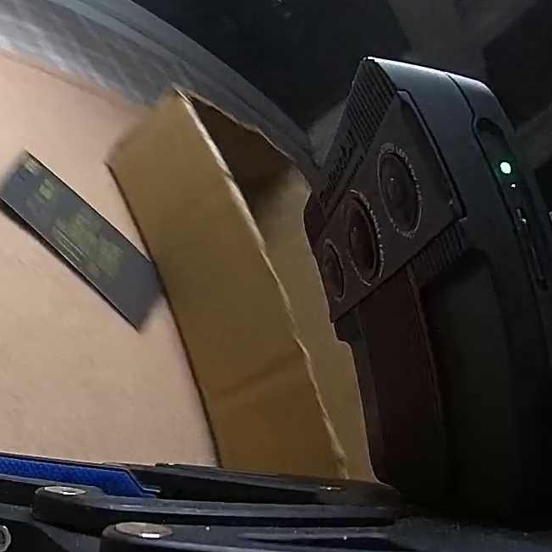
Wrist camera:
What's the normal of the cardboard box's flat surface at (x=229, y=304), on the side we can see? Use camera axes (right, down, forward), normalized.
(-0.47, -0.08, -0.88)
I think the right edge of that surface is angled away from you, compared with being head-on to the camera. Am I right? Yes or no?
no
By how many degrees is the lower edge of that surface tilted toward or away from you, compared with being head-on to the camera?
toward me by 3°
